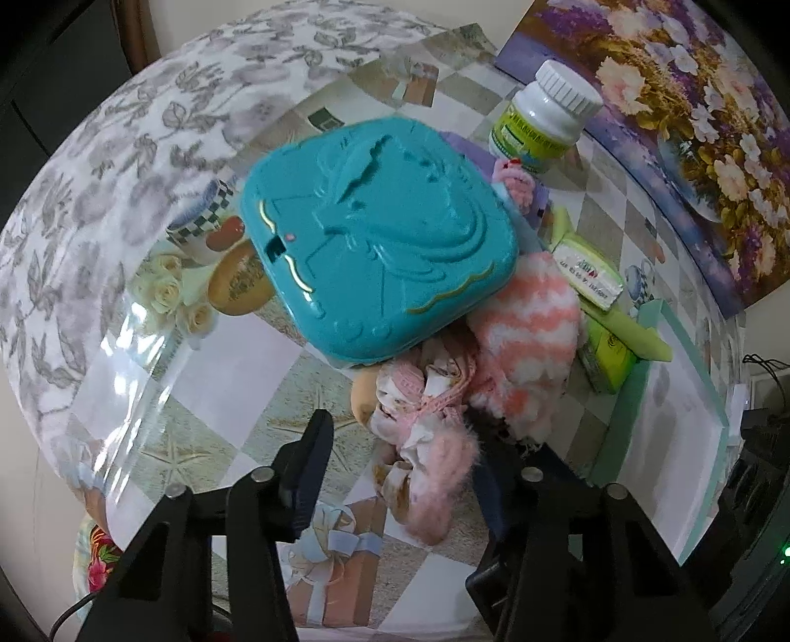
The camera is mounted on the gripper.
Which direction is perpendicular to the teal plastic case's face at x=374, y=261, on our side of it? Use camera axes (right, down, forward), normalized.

[0.19, -0.18, -0.97]

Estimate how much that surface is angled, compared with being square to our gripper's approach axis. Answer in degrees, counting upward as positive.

22

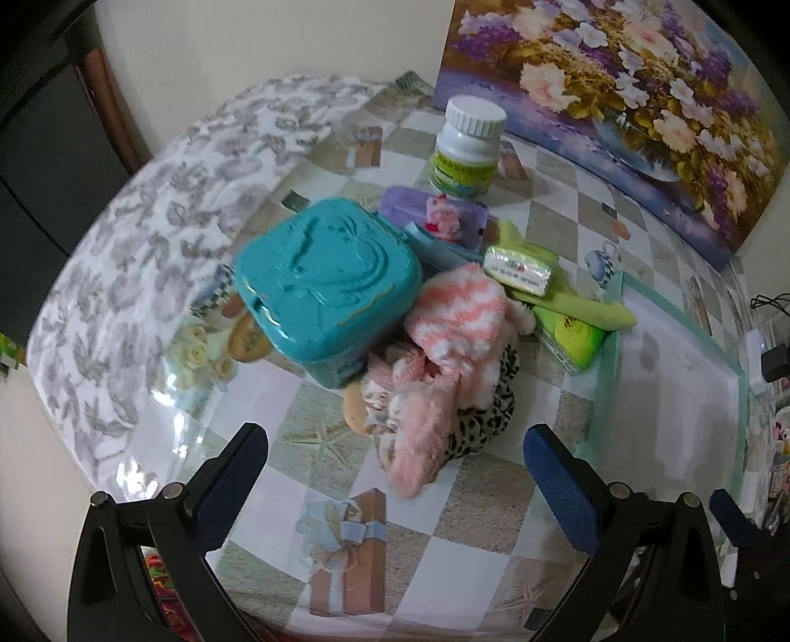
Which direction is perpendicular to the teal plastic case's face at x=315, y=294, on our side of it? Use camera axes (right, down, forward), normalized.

[0.02, -0.37, -0.93]

